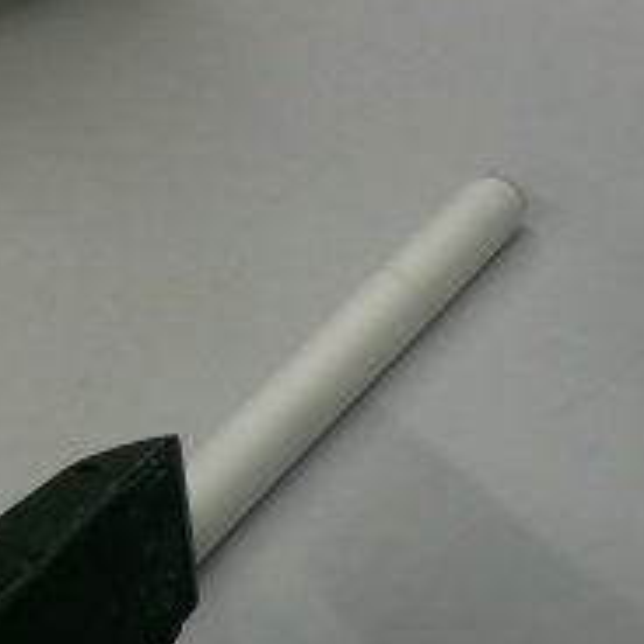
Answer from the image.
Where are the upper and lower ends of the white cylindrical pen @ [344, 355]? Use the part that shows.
[513, 183] and [167, 536]

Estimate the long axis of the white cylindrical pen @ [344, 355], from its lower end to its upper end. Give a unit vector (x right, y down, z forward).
(0.69, -0.69, 0.21)

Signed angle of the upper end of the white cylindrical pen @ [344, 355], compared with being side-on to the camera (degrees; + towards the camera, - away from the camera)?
-12

